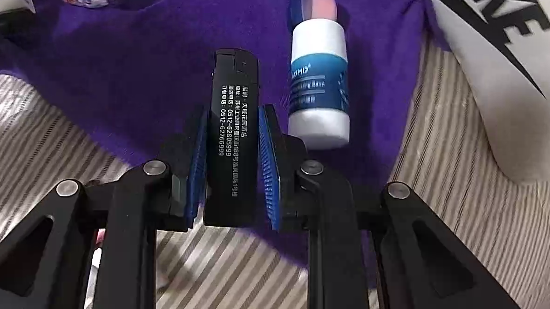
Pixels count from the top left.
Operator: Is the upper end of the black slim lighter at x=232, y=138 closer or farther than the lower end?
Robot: Farther
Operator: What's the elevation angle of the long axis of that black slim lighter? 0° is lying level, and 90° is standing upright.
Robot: 3°
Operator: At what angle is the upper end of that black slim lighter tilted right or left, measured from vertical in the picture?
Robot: Right by 3°
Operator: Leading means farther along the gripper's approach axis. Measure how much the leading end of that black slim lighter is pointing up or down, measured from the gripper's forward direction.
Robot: Up by 44°
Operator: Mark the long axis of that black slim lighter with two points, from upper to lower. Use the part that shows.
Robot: x=237, y=49 and x=227, y=226
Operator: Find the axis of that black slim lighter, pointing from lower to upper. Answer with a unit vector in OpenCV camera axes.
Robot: [0.00, -0.99, 0.14]
